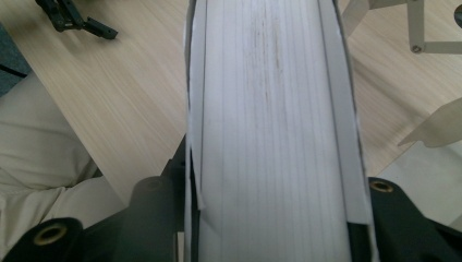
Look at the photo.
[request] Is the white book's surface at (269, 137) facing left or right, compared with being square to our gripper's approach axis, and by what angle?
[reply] 3° left
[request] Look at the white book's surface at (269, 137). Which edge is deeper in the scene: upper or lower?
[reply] upper
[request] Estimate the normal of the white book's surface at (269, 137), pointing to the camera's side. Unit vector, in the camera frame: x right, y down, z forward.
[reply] (-0.04, -0.23, -0.97)
